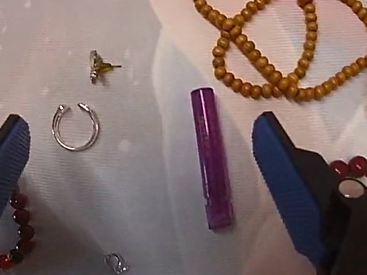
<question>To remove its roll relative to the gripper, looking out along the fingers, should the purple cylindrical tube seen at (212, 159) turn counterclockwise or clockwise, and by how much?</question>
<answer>turn it 8 degrees clockwise</answer>
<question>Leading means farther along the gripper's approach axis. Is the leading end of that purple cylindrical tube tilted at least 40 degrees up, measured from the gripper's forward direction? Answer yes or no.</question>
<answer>yes</answer>
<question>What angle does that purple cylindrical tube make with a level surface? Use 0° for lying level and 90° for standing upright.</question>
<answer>0 degrees</answer>
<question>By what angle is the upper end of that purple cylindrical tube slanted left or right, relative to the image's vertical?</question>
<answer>8 degrees left</answer>
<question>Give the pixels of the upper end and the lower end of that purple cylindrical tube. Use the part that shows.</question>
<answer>(201, 87) and (221, 231)</answer>
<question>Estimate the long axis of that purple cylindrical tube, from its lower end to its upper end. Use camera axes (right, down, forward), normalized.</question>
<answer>x=-0.13, y=-0.99, z=0.07</answer>
